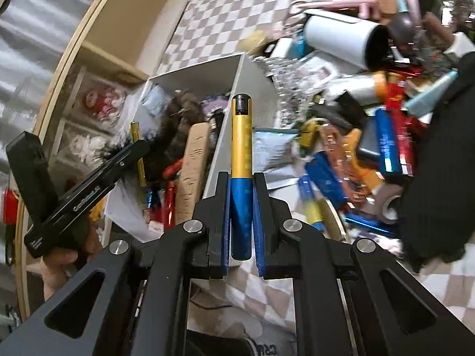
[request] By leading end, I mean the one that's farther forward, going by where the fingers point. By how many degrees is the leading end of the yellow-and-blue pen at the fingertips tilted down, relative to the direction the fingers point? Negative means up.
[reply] -56
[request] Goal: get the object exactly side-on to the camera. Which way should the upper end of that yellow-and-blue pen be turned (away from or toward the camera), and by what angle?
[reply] turn it 6° toward the camera
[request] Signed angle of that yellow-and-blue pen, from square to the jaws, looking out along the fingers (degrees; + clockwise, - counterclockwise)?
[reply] 1
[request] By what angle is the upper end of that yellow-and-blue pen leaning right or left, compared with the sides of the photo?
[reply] 1° right
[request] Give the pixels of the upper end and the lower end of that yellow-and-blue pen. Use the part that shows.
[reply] column 243, row 94 and column 240, row 259
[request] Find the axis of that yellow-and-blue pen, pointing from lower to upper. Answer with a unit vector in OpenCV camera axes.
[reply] (0.02, -1.00, 0.09)
